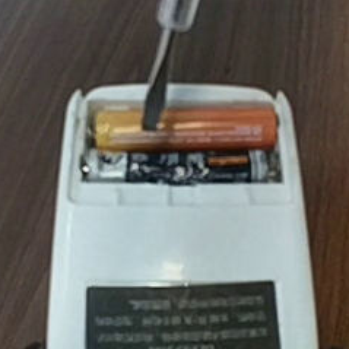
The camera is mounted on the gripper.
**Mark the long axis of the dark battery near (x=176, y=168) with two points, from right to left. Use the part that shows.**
(x=269, y=168) and (x=83, y=166)

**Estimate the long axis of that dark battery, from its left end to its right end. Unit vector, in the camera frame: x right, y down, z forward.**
[1.00, 0.01, 0.04]

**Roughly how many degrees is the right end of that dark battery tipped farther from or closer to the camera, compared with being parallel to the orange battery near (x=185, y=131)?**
1° farther

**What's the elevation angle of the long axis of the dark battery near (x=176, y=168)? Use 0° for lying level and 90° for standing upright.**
30°

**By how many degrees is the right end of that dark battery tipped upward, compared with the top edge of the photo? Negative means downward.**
-1

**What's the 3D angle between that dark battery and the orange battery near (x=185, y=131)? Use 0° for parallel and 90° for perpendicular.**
3°

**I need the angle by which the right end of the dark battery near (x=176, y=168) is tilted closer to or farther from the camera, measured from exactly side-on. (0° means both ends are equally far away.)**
2° farther

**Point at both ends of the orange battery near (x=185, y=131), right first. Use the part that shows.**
(x=276, y=127) and (x=94, y=135)

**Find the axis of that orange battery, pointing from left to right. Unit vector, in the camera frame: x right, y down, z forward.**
[1.00, -0.04, 0.02]

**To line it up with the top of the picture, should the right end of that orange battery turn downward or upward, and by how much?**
turn it 2° down

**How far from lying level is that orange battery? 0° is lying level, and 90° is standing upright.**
27°

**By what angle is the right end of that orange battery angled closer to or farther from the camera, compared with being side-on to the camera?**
3° farther

